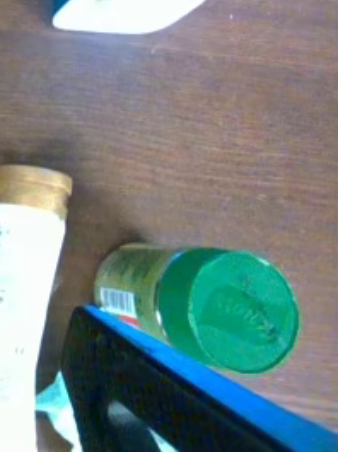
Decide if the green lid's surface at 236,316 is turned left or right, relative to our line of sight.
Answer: right
